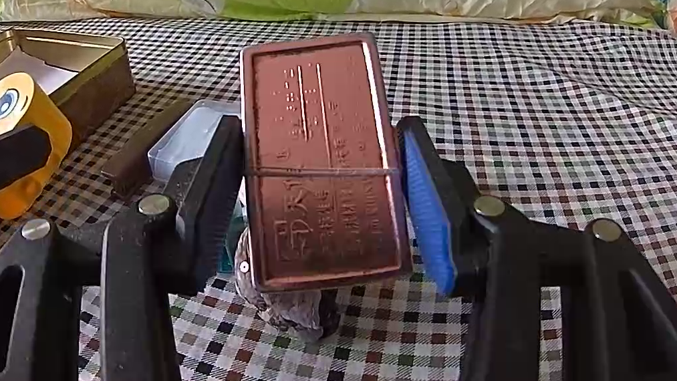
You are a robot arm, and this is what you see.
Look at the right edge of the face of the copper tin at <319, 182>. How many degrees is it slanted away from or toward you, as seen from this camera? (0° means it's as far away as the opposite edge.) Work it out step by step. Normal (right, down, forward): x=0.00, y=-0.13, z=-0.99
Result: 3° toward
